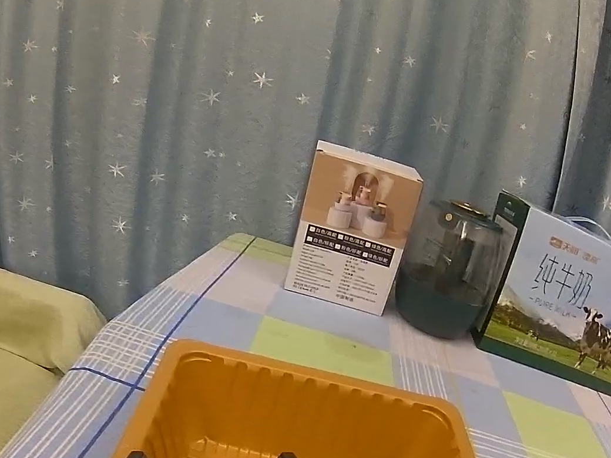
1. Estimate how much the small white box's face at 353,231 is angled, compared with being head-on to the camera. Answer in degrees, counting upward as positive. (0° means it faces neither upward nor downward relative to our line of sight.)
-13
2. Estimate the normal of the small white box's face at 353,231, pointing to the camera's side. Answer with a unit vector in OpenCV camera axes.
[-0.06, 0.22, -0.97]
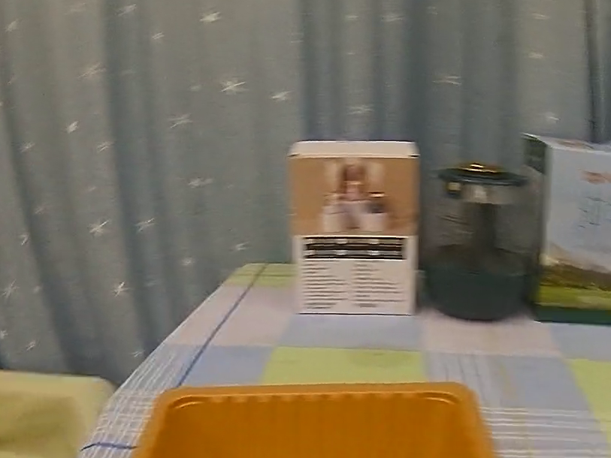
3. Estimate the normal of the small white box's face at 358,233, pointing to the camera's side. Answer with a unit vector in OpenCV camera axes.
[-0.12, 0.22, -0.97]
